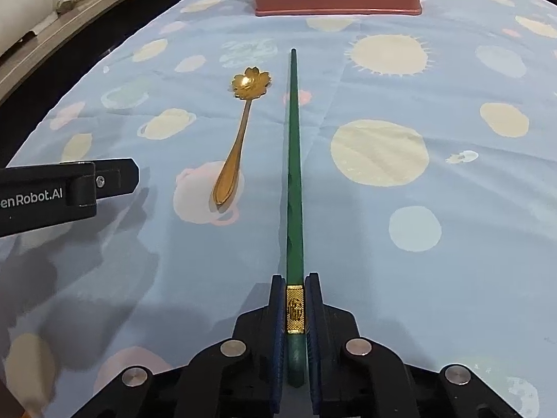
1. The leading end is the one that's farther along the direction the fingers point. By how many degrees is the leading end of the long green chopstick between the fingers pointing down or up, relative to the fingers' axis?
37 deg up
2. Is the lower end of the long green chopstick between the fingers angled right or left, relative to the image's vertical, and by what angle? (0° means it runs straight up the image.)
0 deg
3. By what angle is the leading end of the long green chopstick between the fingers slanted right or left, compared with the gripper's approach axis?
1 deg left
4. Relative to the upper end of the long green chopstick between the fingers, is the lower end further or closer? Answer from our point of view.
closer
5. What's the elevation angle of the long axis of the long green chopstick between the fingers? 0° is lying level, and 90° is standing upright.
4 deg
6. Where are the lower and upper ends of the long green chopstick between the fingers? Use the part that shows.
(x=296, y=386) and (x=293, y=49)
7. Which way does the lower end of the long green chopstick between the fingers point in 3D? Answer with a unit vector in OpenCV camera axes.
[-0.02, 0.79, -0.62]
